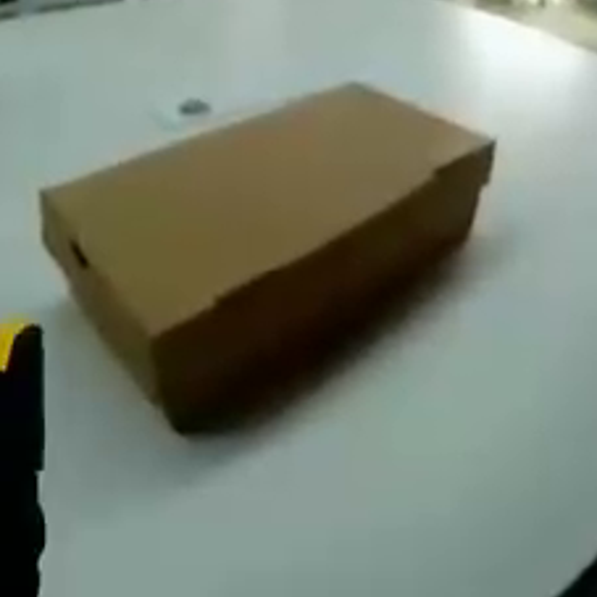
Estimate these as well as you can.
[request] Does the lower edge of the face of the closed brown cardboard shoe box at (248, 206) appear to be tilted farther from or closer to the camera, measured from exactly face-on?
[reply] closer
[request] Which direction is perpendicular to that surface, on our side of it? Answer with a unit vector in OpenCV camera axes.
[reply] (0.01, -0.70, -0.71)
